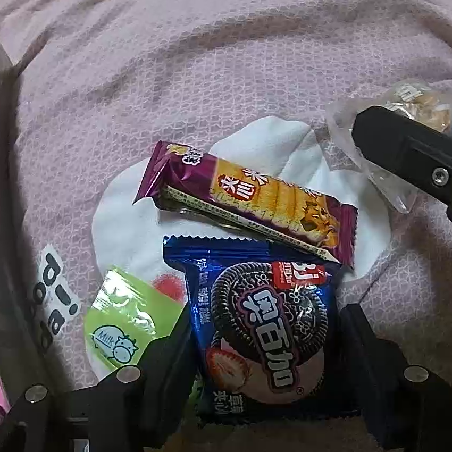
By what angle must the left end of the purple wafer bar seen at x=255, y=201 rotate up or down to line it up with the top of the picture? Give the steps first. Ends: left x=147, y=164; right x=362, y=240
Result: turn it 19 degrees down
